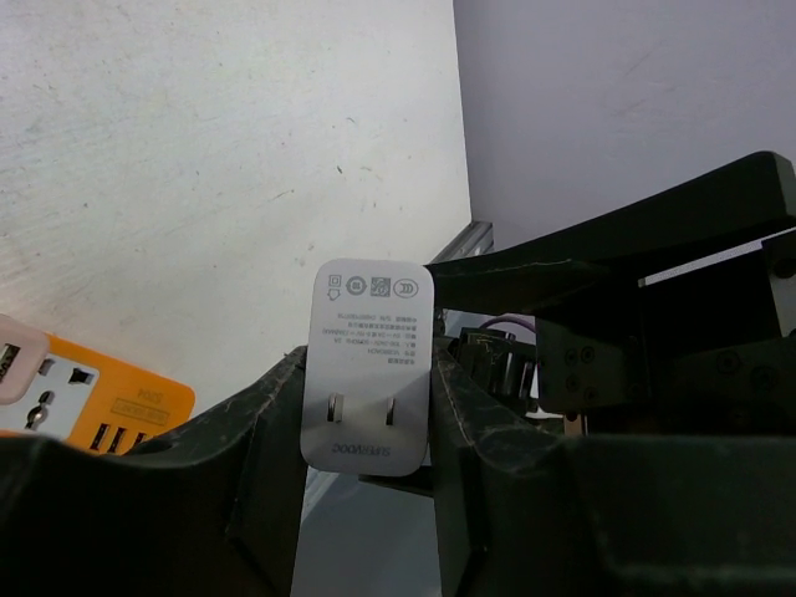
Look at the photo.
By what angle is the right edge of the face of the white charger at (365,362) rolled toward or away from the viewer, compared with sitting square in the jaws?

2° away

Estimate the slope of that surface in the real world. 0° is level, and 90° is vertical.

62°

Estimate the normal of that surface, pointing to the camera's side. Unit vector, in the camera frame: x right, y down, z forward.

(0.04, -0.25, -0.97)

